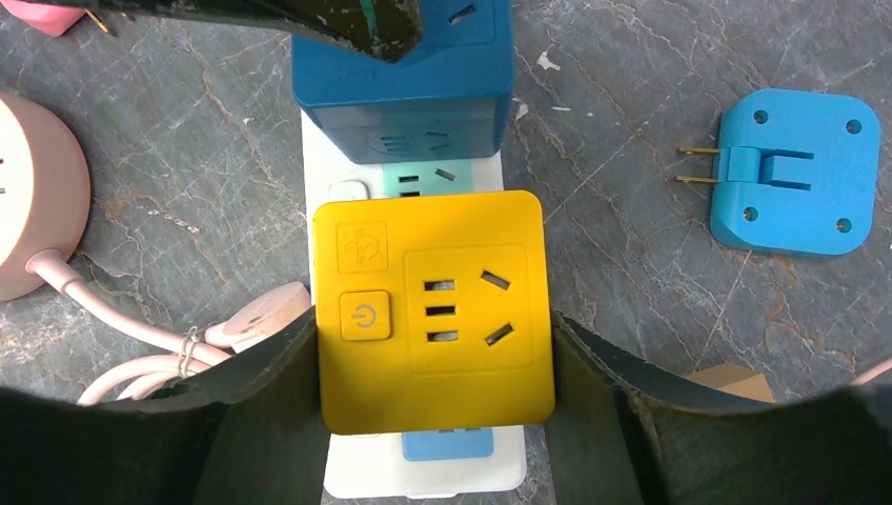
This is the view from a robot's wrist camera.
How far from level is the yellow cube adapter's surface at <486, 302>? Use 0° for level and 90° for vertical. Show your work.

Normal (right, down, forward): [-0.01, -0.05, -1.00]
Up: [-0.06, -0.05, -1.00]
Result: 3°

